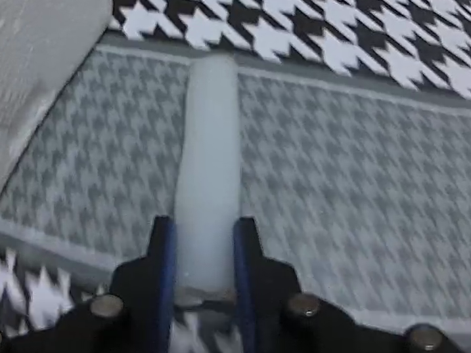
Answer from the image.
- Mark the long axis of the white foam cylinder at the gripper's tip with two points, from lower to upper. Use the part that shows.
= x=200, y=302 and x=214, y=54
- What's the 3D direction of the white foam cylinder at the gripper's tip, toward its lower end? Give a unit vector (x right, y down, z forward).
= x=-0.01, y=0.85, z=-0.52
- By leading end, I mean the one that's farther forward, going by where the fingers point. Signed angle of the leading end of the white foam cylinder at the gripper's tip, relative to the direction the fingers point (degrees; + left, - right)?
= -4
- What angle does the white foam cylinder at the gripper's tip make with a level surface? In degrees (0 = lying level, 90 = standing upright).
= 3°
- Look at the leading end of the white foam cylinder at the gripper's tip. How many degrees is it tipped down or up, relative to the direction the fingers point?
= up by 36°
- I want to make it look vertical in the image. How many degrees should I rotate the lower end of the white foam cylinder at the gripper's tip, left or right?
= turn it right by 3°
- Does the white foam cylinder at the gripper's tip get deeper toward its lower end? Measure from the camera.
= no
